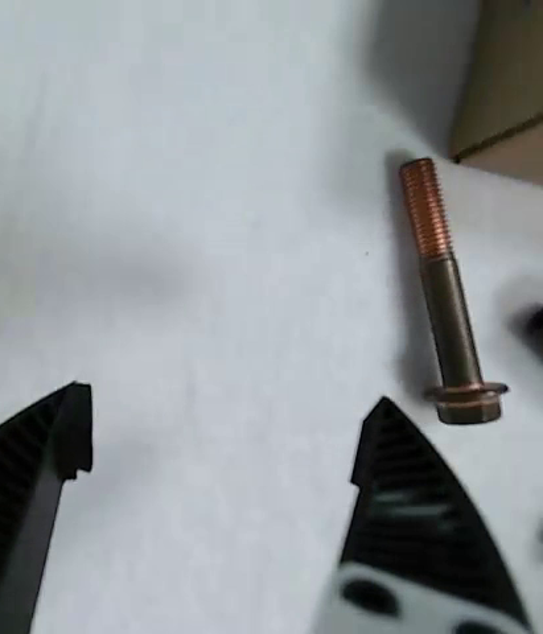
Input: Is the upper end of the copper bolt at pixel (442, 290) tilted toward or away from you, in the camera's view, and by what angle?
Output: away by 2°
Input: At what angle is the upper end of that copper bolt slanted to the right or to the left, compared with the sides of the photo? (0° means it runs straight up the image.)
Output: left by 12°
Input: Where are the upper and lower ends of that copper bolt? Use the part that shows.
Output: (413, 160) and (472, 424)
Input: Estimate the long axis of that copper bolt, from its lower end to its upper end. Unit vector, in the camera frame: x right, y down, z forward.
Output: (-0.19, -0.98, 0.04)
